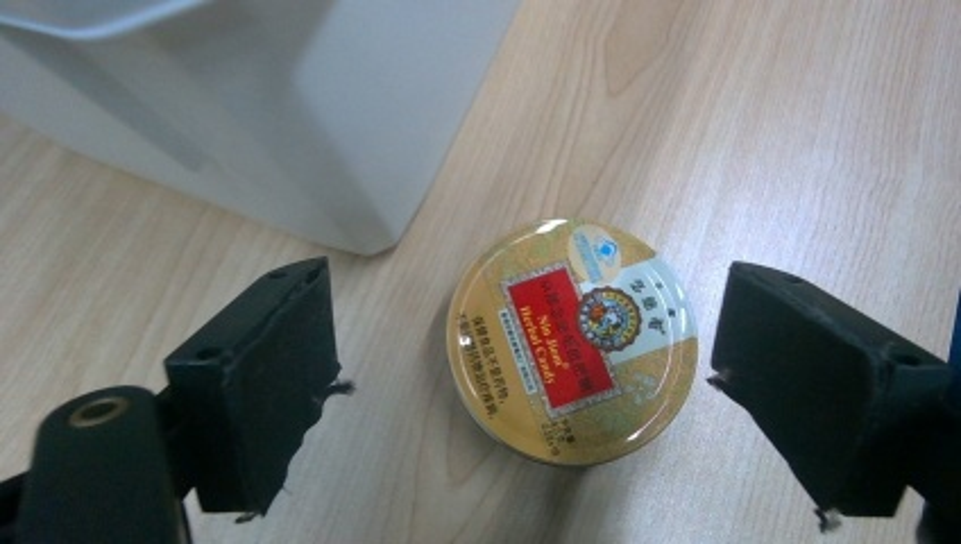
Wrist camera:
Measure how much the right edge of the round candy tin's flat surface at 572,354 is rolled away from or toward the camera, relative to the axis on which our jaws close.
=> Toward by 3 degrees.
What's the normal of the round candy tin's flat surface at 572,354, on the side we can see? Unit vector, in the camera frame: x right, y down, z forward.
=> x=-0.05, y=-0.28, z=-0.96
